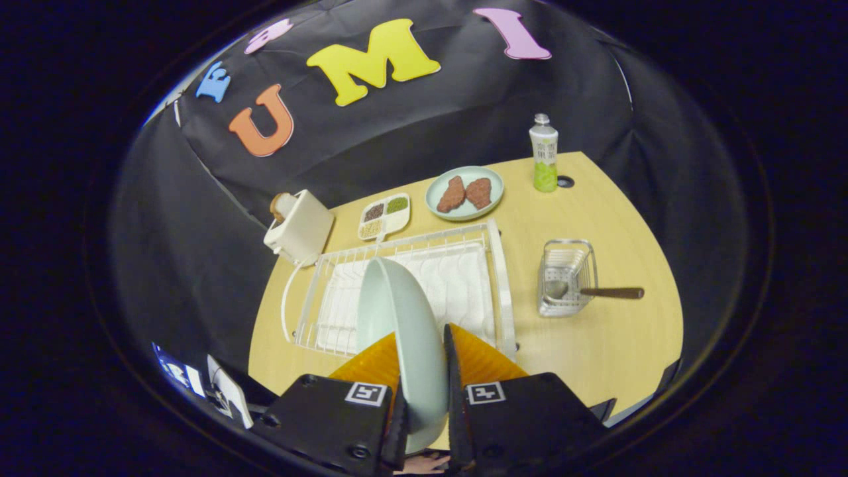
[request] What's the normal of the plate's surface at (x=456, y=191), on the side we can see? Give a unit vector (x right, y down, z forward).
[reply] x=-0.42, y=-0.56, z=-0.71
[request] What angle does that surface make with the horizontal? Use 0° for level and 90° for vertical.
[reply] 1 deg.
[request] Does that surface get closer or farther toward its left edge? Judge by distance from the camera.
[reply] Farther.
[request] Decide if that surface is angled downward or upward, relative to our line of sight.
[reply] Up.
